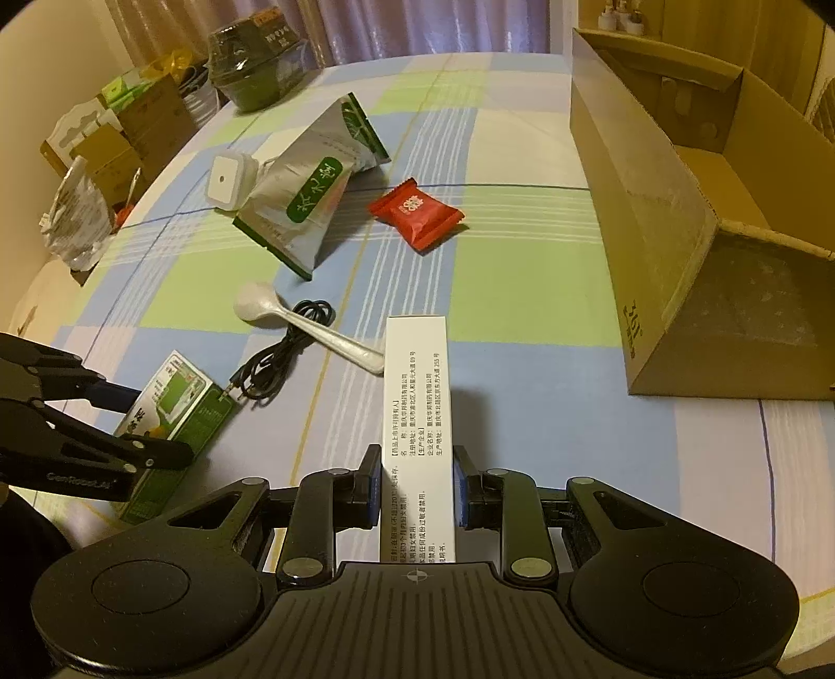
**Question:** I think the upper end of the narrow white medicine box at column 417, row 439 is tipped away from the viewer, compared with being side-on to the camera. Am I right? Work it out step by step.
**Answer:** Ends: upper column 415, row 315; lower column 419, row 563
Axis, lower to upper (right, down, forward): x=-0.01, y=-0.85, z=0.52
Result: Yes.

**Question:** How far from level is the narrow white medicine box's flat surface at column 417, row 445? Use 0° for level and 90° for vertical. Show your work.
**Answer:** Normal (right, down, forward): x=-0.04, y=-0.52, z=-0.85
Up: x=-0.14, y=-0.54, z=-0.83
Result: 6°.

